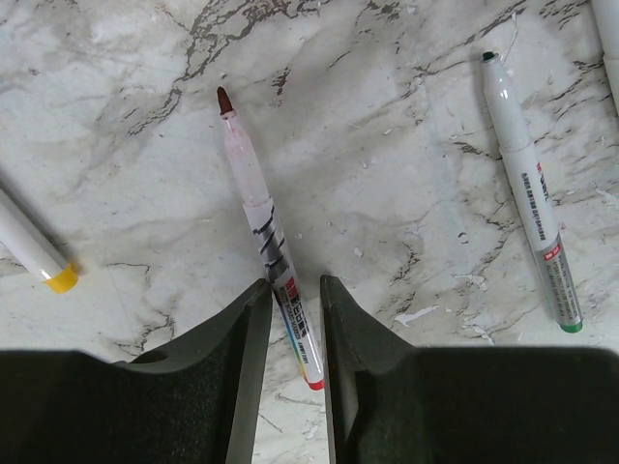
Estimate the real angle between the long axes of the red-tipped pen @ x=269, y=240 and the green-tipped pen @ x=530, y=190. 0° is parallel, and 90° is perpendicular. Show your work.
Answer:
Ends: lower x=320, y=390; upper x=217, y=87
Axis, upper to lower (right, down, forward): [0.23, 0.85, 0.47]
Other ends: upper x=486, y=52; lower x=574, y=332
Other axis, lower to upper: [-0.52, -0.72, -0.46]
Result: 18°
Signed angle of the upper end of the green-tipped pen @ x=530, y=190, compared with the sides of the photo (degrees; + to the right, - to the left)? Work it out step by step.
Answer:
Ends: upper x=486, y=52; lower x=574, y=332
Result: -17
